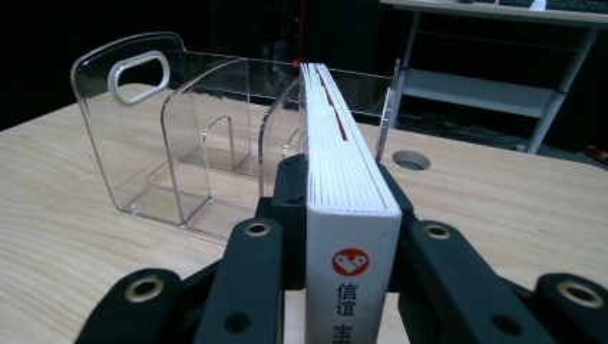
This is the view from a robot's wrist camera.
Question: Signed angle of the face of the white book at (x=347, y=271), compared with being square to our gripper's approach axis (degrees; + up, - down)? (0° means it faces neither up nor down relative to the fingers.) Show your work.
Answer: Normal (right, down, forward): (0.00, 0.37, -0.93)
Fingers: (-0.01, -0.31, 0.95)
Result: -4

